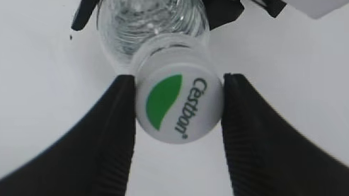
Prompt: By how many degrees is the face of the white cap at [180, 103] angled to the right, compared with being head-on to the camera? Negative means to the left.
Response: 6

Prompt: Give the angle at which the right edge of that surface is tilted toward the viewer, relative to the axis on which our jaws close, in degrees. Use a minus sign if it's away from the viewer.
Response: -4

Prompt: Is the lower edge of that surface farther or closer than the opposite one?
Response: farther

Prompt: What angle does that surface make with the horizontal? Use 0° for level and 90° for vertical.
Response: 8 deg

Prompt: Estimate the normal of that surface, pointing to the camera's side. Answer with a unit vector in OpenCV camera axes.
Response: (0.07, 0.42, -0.90)

